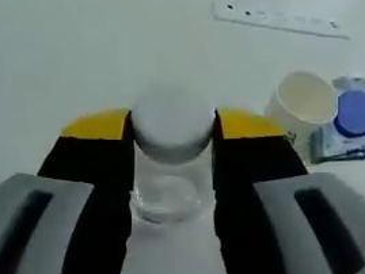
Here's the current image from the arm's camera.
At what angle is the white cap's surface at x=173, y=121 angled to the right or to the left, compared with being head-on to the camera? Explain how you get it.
Normal (right, down, forward): (0.03, -0.31, -0.95)
Result: 0°.
